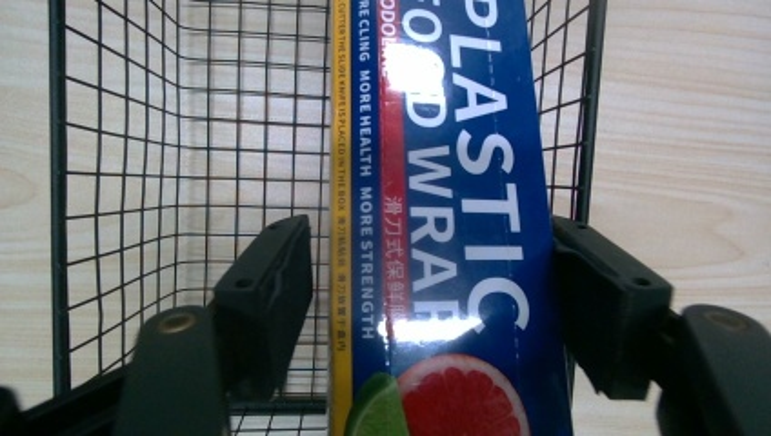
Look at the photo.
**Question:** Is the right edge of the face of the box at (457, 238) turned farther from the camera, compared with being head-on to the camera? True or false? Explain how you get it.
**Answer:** Normal (right, down, forward): (0.16, -0.22, -0.96)
Result: true

